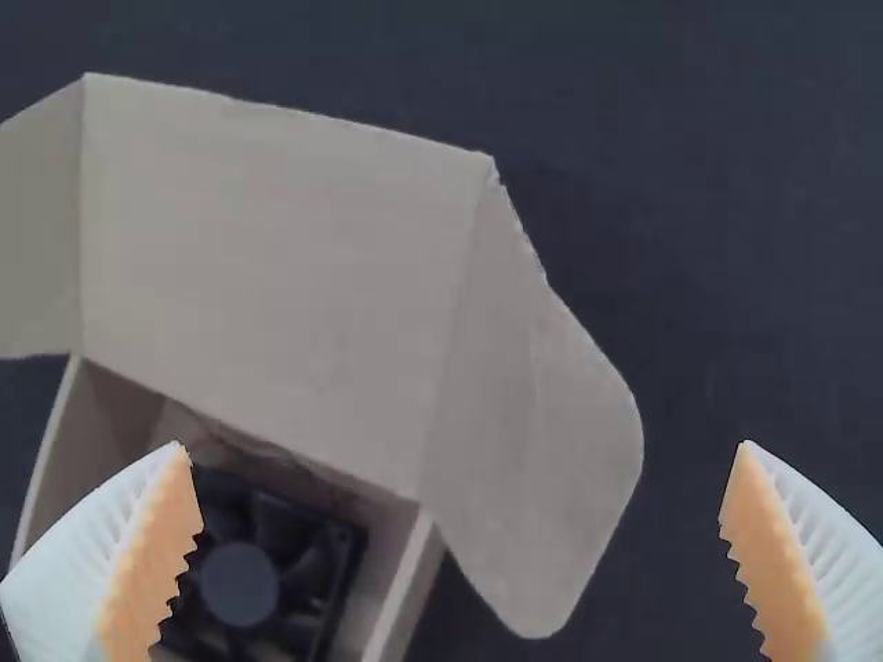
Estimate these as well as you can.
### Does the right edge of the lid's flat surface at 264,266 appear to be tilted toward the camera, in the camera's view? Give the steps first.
Normal (right, down, forward): (-0.30, 0.39, -0.87)
Result: Yes

